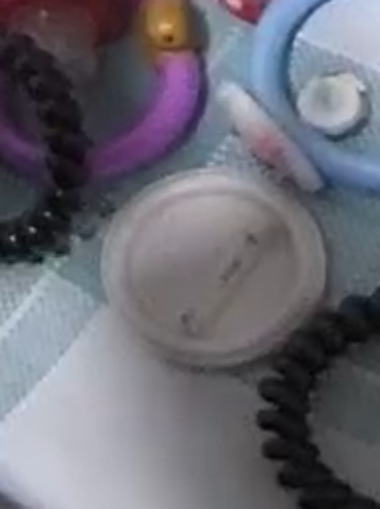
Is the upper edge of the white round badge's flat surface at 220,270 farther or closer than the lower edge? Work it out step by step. Normal (right, down, forward): x=-0.33, y=-0.33, z=-0.88
Result: farther
